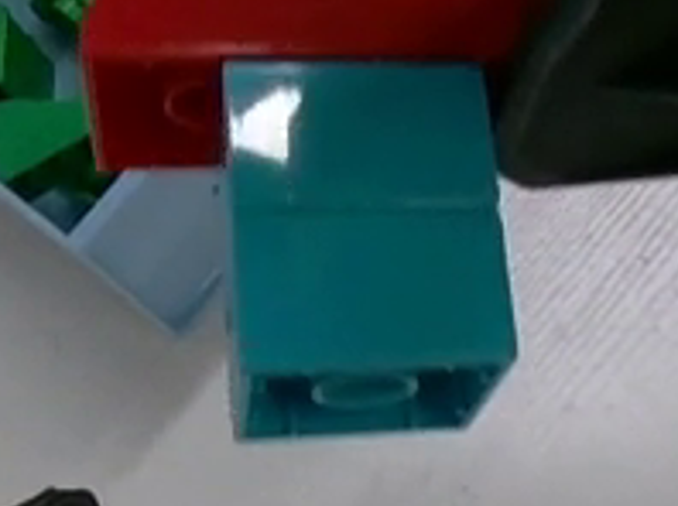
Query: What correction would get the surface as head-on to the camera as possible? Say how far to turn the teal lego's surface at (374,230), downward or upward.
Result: Turn it 24 degrees downward
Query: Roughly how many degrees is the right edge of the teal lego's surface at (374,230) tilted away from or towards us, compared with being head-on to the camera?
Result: 5 degrees away from us
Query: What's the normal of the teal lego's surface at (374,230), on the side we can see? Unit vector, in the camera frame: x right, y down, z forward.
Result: (0.05, -0.39, -0.92)
